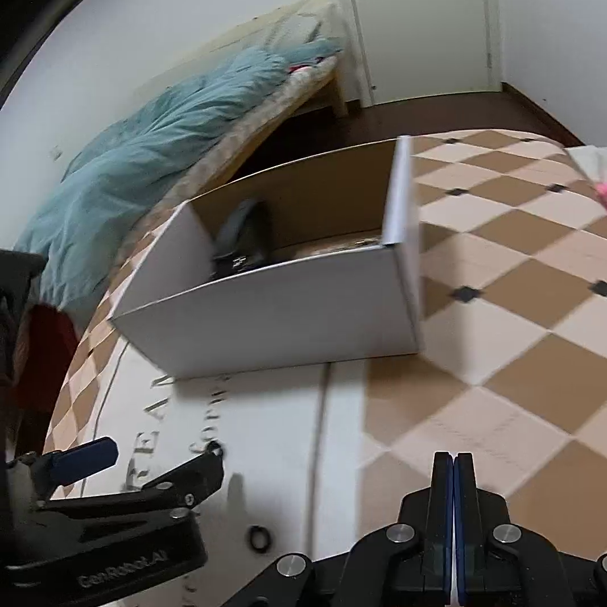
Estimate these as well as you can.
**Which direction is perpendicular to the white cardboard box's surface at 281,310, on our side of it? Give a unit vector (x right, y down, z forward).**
x=-0.18, y=0.75, z=-0.64

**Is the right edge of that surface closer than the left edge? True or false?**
True

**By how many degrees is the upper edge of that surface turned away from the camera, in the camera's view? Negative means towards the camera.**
-51

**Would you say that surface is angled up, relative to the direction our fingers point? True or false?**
False

